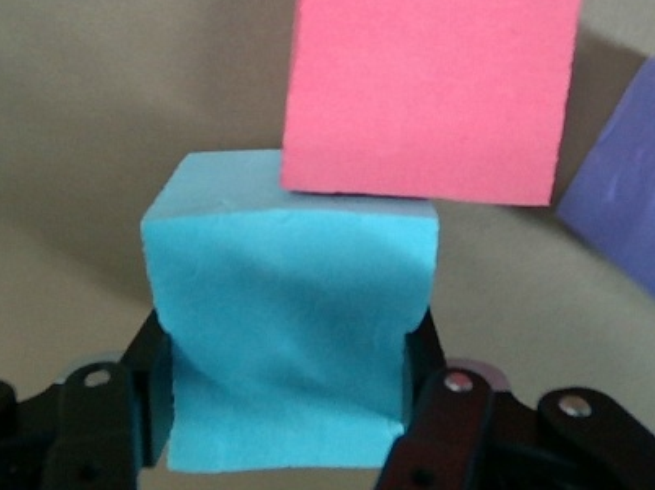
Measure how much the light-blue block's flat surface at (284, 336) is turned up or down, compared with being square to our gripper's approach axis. 5 degrees down
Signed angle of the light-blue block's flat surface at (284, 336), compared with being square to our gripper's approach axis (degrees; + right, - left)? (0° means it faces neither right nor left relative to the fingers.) 4
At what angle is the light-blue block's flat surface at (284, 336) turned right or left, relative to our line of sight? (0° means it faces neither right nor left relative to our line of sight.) 0 degrees
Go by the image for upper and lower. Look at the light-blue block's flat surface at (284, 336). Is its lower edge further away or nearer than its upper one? further away
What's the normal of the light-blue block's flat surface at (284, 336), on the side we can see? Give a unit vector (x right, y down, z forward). x=0.06, y=0.38, z=-0.92
